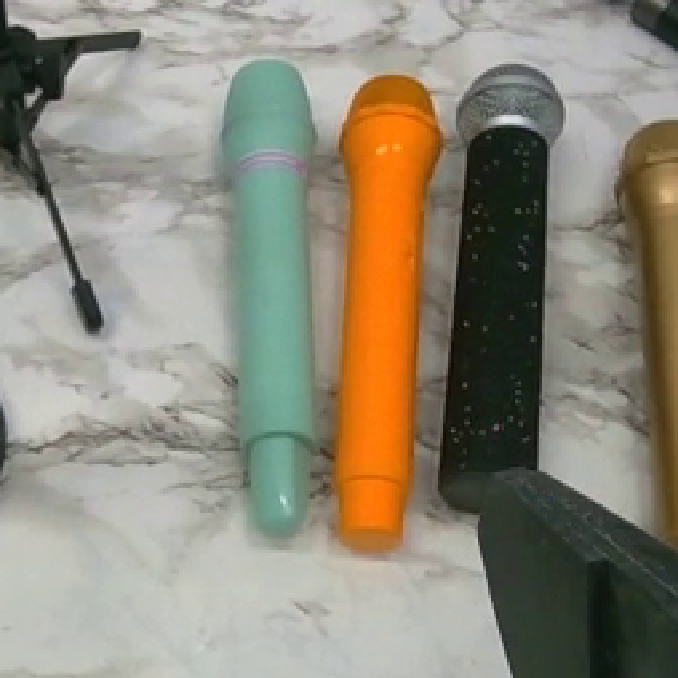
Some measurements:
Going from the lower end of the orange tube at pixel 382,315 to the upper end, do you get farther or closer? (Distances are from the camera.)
farther
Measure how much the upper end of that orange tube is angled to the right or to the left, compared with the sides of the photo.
2° right
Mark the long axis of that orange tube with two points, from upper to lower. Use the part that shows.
392,76 and 371,551
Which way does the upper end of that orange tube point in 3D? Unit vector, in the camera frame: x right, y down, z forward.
(0.06, -0.86, 0.51)
